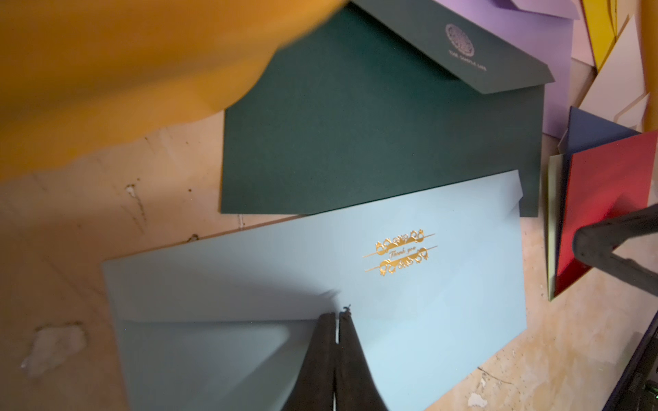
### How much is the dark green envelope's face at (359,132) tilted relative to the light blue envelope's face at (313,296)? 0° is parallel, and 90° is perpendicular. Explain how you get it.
Normal (right, down, forward): (0.43, 0.09, -0.90)
Other normal: (0.43, 0.06, -0.90)
Result: 2°

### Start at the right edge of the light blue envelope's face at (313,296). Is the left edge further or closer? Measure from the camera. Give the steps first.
Normal (right, down, forward): (0.43, 0.06, -0.90)
Result: closer

